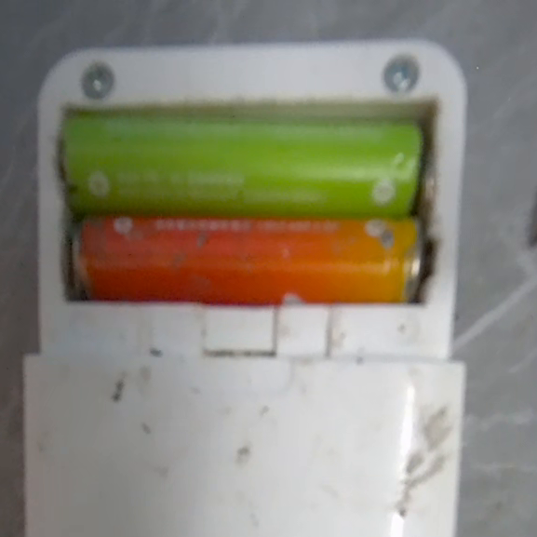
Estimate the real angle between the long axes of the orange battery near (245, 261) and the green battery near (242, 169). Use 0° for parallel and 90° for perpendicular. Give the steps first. Ends: left (72, 264); right (421, 259)
Axis, right to left (right, down, forward): [-1.00, 0.00, 0.02]
Other ends: right (422, 174); left (62, 164)
Other axis, left to right: [1.00, 0.04, -0.03]
Result: 3°
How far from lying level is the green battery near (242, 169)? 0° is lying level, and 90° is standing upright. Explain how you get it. Ends: right (422, 174); left (62, 164)
Axis, left to right (right, down, forward): [1.00, 0.04, -0.03]
Up: [-0.27, -0.26, -0.93]
Result: 15°
